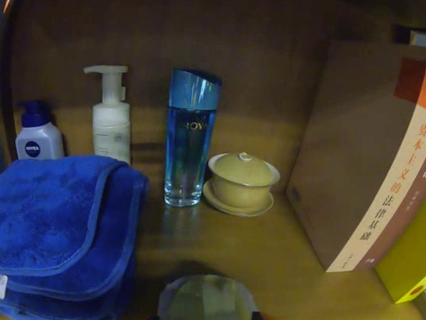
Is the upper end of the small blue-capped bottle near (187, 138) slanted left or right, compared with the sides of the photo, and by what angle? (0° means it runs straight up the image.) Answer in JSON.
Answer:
{"direction": "right", "degrees": 4}
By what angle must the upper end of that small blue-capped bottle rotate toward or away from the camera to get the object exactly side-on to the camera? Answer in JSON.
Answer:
{"turn": "away", "degrees": 21}
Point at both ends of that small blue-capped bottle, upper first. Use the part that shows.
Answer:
(193, 69) and (183, 207)
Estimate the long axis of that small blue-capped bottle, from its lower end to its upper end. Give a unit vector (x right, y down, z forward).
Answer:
[0.10, -0.91, -0.40]
